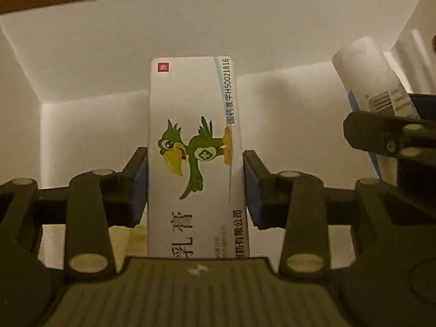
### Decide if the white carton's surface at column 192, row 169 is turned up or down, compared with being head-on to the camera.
Up.

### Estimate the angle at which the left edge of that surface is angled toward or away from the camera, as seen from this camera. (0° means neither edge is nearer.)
Toward the camera by 1 deg.

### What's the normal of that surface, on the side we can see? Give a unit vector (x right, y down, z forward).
(0.08, -0.27, -0.96)

